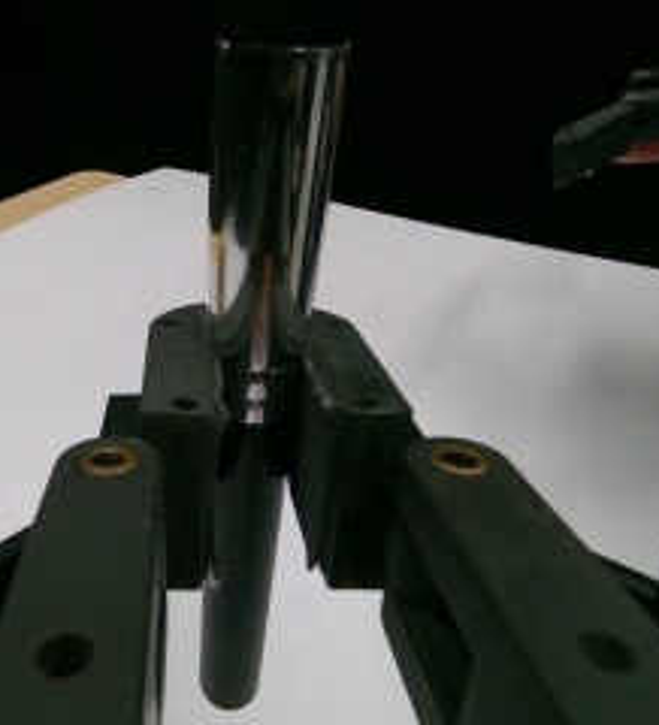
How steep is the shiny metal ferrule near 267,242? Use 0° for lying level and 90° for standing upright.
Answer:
87°.
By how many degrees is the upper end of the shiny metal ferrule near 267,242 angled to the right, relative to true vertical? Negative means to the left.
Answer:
-2
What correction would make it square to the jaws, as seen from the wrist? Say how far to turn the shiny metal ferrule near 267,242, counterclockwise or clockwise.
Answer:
Turn it 1° CCW.
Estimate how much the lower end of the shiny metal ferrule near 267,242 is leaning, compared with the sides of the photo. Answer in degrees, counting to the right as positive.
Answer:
-4
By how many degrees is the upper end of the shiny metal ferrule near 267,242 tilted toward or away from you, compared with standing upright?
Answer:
3° away.
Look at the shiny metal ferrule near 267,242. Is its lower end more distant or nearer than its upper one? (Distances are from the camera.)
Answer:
More distant.
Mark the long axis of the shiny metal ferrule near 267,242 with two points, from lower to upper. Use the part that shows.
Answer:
254,423 and 281,42
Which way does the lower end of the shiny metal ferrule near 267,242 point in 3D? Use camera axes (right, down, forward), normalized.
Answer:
[-0.12, 0.86, 0.50]
